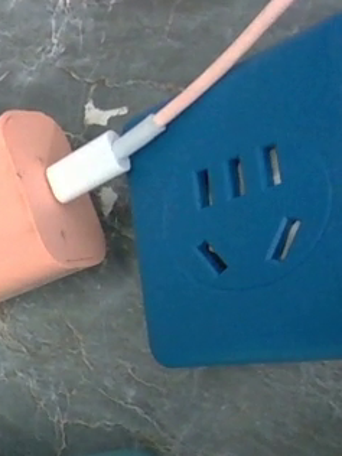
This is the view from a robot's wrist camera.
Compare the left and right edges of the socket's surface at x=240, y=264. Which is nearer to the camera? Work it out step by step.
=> Normal (right, down, forward): (-0.66, -0.01, -0.75)
Result: Right.
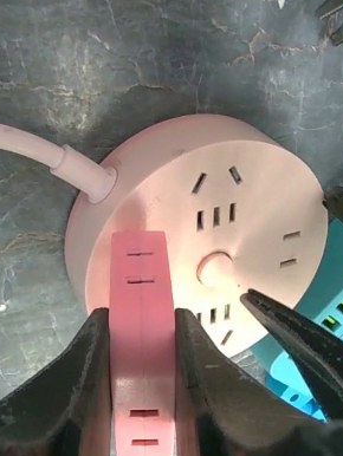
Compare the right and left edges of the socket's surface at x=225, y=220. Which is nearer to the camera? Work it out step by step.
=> Normal (right, down, forward): (0.39, 0.44, -0.80)
Result: Left.
